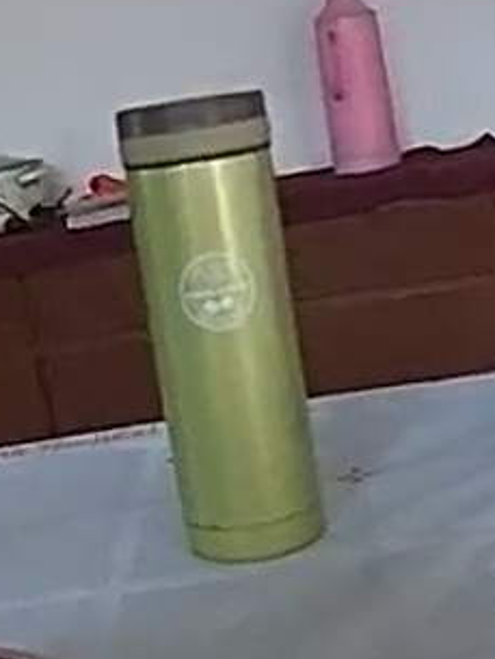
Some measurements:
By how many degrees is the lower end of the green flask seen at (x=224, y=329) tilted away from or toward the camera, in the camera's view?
10° away

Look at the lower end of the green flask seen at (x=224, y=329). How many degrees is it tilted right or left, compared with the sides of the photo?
9° right

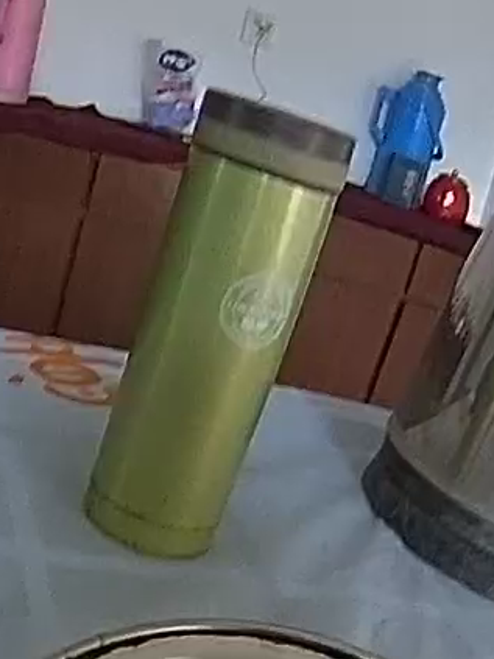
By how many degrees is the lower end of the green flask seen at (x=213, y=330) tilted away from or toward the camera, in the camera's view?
15° away

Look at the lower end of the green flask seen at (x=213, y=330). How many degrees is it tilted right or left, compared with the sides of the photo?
18° left

